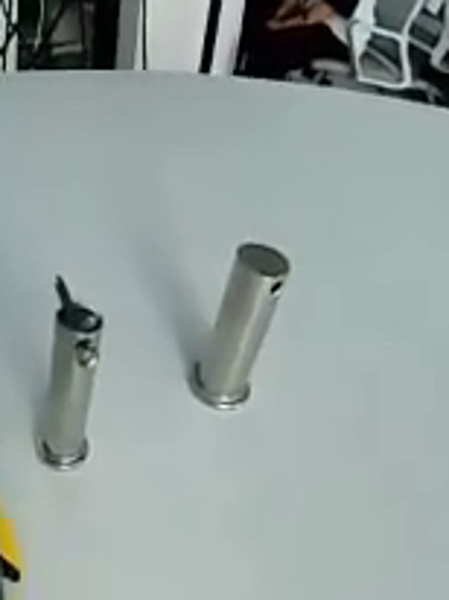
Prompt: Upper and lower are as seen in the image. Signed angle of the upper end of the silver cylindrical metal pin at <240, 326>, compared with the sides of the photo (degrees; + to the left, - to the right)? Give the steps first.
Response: Ends: upper <266, 245>; lower <211, 405>
Result: -19

